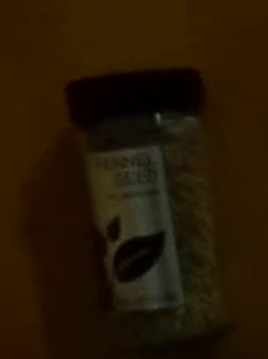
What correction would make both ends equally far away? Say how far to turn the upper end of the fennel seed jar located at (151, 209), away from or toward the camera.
Turn it toward the camera by 1 degree.
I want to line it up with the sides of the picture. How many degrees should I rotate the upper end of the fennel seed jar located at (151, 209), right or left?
Turn it right by 9 degrees.
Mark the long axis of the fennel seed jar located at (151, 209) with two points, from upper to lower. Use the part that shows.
(129, 71) and (172, 343)
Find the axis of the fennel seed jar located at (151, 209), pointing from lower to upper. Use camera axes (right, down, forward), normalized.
(-0.14, -0.99, 0.04)
